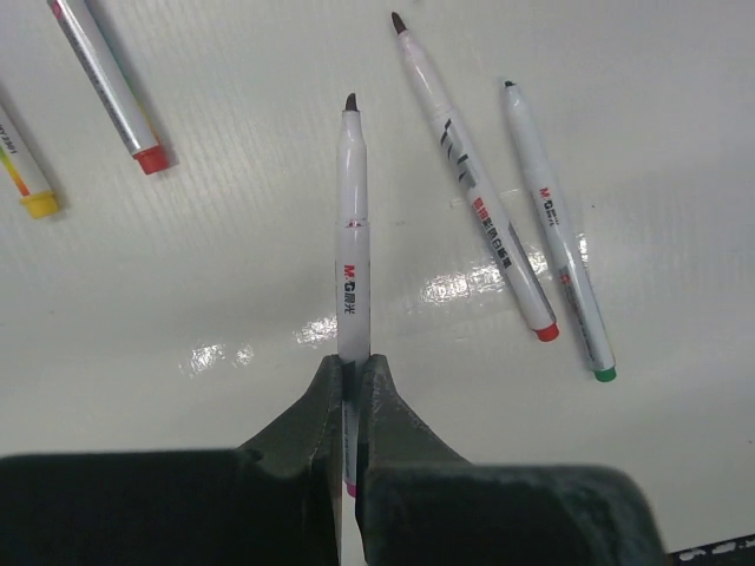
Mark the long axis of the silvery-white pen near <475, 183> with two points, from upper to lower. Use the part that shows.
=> <392, 14> and <551, 340>
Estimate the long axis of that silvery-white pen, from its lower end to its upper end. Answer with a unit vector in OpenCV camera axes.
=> [-0.49, -0.83, -0.26]
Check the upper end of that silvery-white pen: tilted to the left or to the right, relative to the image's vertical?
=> to the left
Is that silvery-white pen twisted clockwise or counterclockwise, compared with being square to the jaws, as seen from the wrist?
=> counterclockwise
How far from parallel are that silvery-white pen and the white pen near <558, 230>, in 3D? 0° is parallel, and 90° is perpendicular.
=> 5°
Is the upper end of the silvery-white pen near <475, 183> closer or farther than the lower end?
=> closer
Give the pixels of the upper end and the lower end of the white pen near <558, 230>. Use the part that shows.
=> <506, 81> and <608, 380>
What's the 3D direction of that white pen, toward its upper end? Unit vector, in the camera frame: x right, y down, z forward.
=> [-0.43, -0.85, -0.30]
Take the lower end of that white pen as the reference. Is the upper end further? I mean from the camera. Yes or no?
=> no
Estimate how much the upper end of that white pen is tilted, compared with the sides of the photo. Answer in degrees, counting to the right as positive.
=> -19
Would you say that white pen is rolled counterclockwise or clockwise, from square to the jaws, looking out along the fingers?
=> counterclockwise
